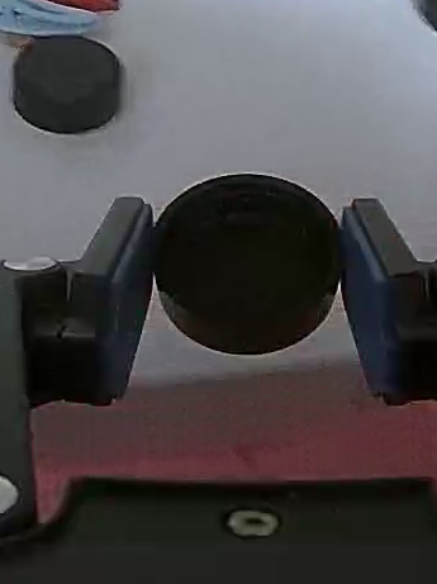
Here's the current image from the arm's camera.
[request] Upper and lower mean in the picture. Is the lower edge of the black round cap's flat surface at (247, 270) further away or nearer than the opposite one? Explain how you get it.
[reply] Normal (right, down, forward): x=-0.05, y=0.21, z=-0.98
Result: Further away
